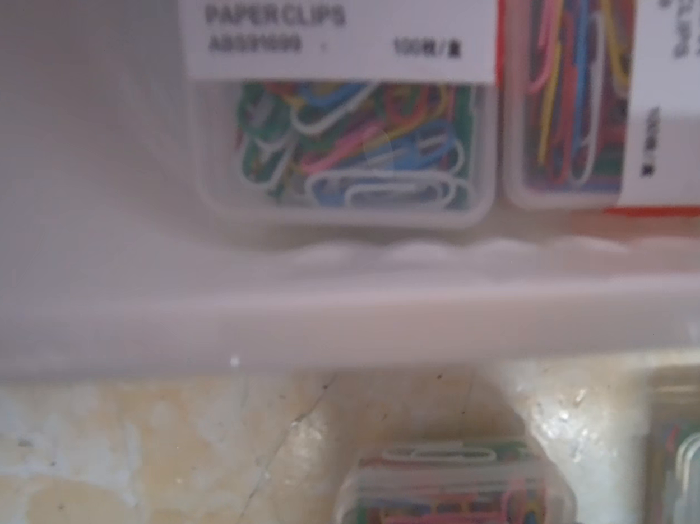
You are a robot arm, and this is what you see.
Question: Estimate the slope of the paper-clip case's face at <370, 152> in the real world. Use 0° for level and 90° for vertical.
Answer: 18 deg

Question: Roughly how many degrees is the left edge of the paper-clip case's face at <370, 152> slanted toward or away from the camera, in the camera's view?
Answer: away by 8 deg

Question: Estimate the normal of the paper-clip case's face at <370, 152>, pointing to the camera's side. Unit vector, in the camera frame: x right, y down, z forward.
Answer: x=-0.18, y=0.36, z=-0.92

